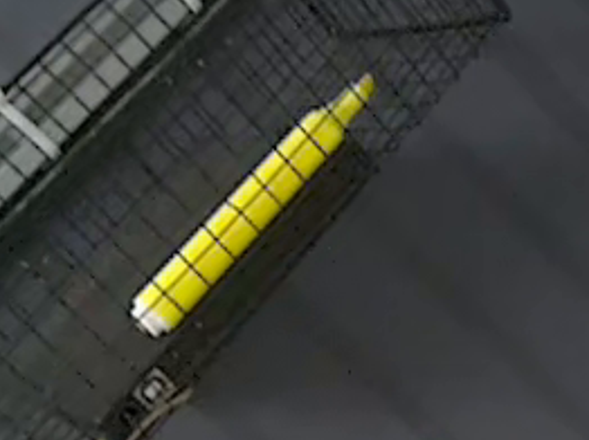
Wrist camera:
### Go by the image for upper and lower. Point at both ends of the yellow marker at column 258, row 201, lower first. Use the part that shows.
column 141, row 327 and column 372, row 79

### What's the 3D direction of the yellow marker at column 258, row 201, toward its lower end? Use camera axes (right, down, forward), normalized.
[-0.64, 0.70, -0.32]

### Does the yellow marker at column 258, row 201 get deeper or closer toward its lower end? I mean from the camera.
Closer.

